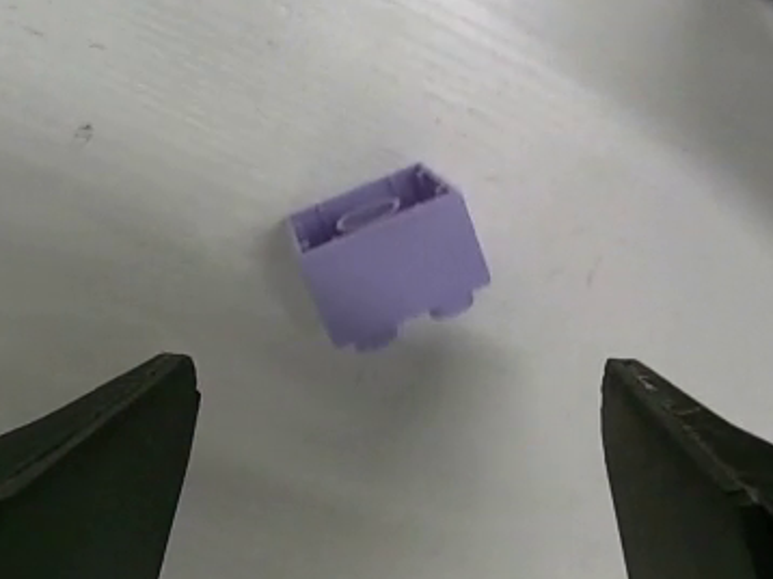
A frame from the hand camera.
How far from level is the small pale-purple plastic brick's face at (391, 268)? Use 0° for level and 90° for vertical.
2 degrees
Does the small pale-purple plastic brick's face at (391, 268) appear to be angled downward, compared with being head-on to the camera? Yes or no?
yes
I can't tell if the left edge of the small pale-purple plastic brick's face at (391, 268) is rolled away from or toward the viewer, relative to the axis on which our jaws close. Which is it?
toward
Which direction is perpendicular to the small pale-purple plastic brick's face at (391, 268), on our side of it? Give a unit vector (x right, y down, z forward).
x=0.15, y=0.28, z=-0.95
